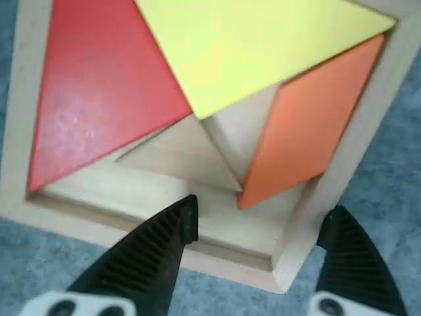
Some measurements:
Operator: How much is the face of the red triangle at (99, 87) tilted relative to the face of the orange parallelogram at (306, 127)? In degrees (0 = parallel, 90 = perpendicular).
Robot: 1 degree.
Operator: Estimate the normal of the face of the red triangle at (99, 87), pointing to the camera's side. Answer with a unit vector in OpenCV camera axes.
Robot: [-0.06, 0.32, -0.95]
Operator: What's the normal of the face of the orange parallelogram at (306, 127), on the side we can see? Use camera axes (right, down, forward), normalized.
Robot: [-0.04, 0.33, -0.94]
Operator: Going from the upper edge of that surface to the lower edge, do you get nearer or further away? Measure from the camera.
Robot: Further away.
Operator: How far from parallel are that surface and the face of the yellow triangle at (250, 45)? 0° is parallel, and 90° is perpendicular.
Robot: 1 degree.
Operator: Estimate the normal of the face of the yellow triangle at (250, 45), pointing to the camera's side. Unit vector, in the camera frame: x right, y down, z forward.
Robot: [-0.01, 0.33, -0.94]
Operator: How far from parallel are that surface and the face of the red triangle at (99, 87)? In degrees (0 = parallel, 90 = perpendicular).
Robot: 3 degrees.
